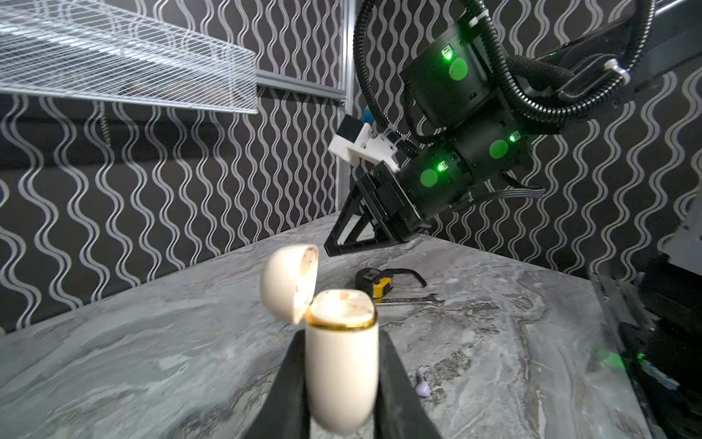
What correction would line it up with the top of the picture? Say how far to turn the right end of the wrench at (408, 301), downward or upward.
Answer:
Turn it downward by 2 degrees.
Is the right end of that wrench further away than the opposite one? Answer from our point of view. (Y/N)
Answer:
Y
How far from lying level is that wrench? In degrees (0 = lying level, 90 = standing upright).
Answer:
1 degree.
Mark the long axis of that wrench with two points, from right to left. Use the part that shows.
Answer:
(444, 299) and (374, 302)
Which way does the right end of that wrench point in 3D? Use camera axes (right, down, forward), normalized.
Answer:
(0.98, 0.01, 0.18)
